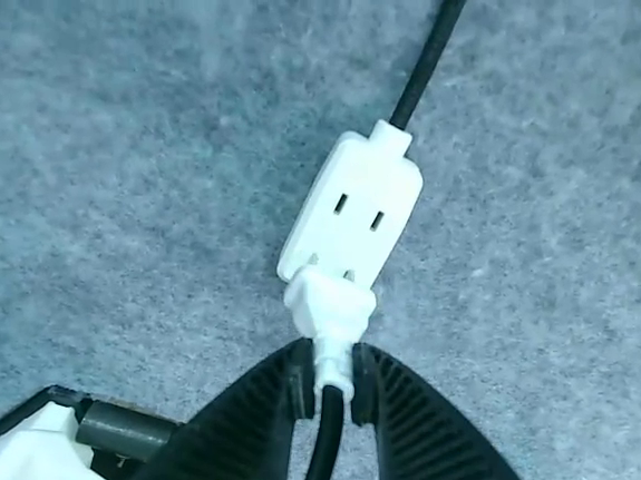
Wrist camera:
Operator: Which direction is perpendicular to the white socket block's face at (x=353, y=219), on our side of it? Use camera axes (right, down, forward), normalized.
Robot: [-0.04, 0.35, -0.94]
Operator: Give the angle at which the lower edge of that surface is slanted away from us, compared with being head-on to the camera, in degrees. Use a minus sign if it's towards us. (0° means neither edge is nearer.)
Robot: 18
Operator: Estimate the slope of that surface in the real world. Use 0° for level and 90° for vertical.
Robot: 5 deg
